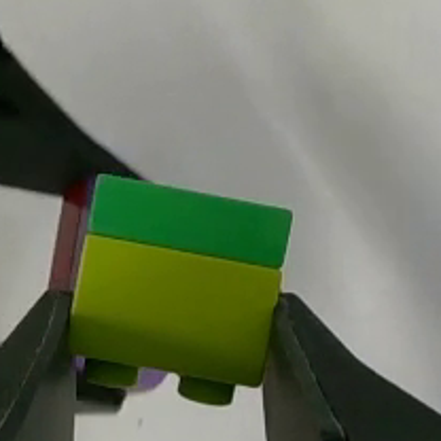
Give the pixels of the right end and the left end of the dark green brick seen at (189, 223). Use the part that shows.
(288, 239) and (91, 206)
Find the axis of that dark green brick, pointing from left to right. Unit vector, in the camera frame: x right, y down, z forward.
[0.98, 0.17, 0.06]
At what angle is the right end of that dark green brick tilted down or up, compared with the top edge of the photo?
Down by 10 degrees
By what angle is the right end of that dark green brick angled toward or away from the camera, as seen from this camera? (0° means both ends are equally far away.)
Away by 2 degrees
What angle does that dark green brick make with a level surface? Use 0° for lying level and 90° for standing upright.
45 degrees
